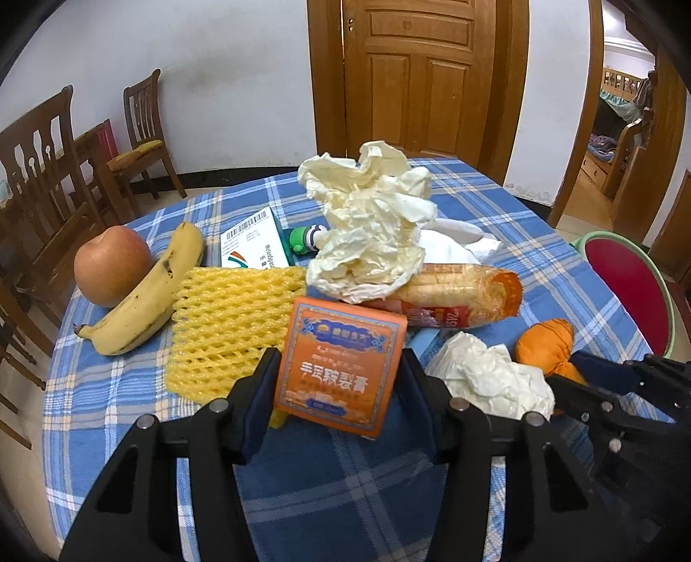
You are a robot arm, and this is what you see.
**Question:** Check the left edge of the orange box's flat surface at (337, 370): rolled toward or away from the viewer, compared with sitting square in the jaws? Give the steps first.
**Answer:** Normal (right, down, forward): x=-0.18, y=-0.25, z=-0.95
Line between the fingertips: x=1.00, y=0.01, z=0.02
Result: away

